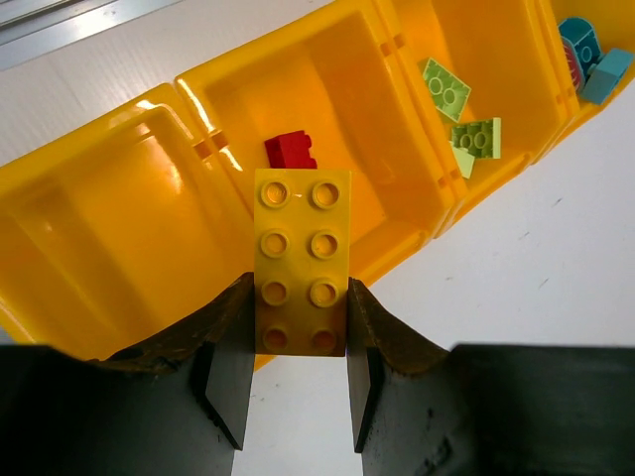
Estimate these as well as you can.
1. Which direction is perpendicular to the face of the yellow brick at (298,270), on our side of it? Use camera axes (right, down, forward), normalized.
x=0.01, y=0.09, z=-1.00
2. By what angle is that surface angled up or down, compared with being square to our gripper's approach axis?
Up by 45°.
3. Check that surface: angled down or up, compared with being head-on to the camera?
Down.
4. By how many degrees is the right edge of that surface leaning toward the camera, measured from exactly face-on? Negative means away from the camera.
2
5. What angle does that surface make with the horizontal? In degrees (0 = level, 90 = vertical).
23°.
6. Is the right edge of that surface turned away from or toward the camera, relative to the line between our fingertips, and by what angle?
Away by 1°.
